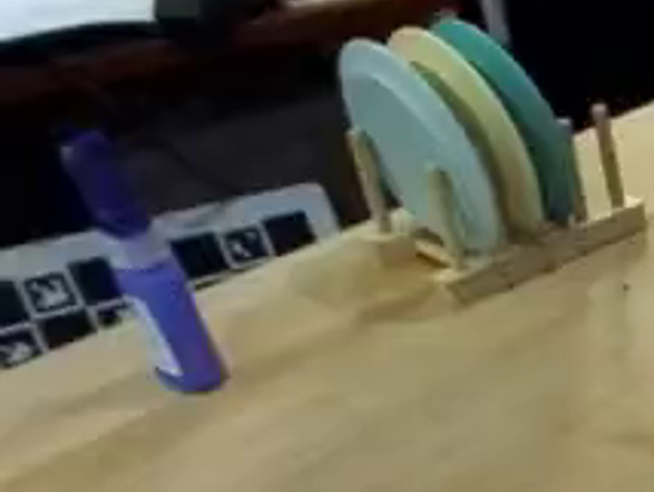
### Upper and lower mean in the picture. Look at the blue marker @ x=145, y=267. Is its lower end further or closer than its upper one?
further

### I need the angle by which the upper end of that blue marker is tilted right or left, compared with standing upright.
left by 2 deg

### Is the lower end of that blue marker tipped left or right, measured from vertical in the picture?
right

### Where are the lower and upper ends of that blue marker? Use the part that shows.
x=205, y=390 and x=79, y=134

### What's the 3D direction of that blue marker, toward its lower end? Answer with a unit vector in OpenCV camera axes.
x=0.28, y=0.90, z=0.32

